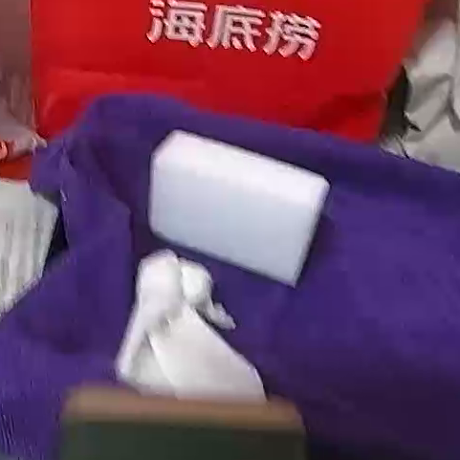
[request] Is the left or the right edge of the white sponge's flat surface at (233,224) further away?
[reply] The left edge.
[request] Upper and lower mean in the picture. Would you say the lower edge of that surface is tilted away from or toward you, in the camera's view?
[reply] Away from me.
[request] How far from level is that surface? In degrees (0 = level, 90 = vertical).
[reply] 85°.
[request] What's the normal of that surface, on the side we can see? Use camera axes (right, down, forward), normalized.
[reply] (-0.29, 0.52, -0.81)
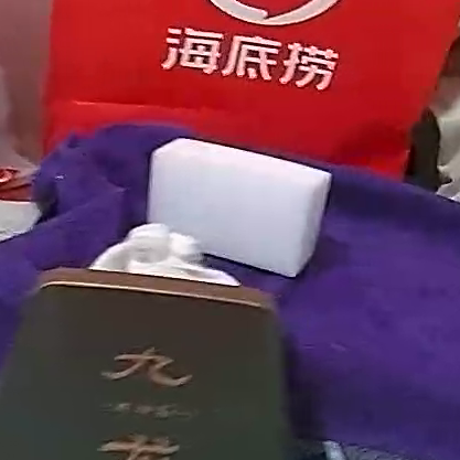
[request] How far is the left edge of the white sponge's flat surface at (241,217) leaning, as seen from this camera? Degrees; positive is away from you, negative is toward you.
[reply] 20
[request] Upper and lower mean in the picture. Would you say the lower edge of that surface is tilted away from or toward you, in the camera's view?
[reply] Away from me.
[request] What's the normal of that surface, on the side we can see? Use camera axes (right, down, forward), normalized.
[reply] (-0.35, 0.28, -0.89)
